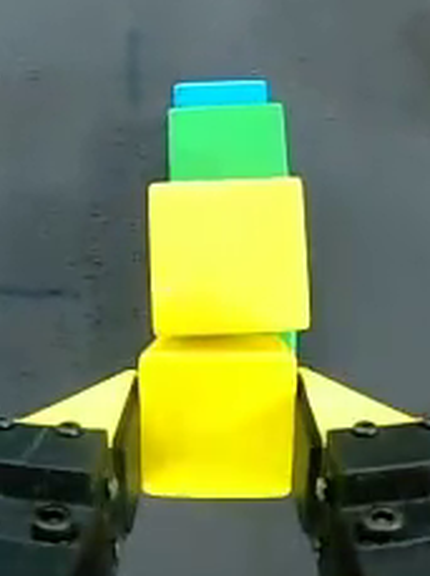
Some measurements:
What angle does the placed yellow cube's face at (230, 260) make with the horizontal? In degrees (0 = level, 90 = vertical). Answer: 5 deg
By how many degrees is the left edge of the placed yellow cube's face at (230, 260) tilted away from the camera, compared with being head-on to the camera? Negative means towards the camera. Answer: 2
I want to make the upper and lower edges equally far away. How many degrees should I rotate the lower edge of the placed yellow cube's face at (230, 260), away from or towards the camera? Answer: turn it towards the camera by 2 deg
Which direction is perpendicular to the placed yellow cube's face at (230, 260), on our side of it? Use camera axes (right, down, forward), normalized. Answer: x=-0.06, y=0.08, z=-0.99
